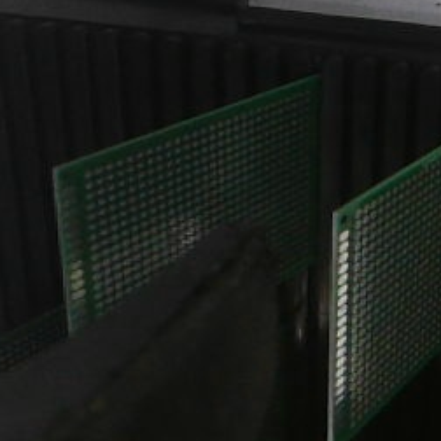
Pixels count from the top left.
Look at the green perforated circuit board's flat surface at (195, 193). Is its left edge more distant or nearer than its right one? Nearer.
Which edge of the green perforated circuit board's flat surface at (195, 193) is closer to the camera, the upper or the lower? Upper.
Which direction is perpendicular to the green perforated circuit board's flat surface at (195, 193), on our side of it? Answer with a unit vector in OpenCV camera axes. [0.66, 0.34, -0.67]
